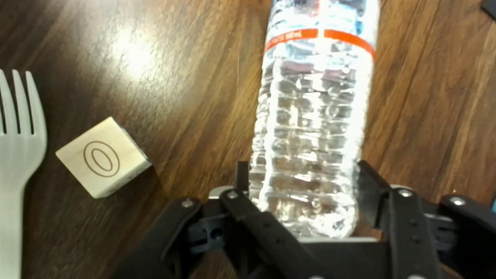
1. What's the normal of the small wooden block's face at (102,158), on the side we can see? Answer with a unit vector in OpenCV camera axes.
(0.22, -0.12, -0.97)
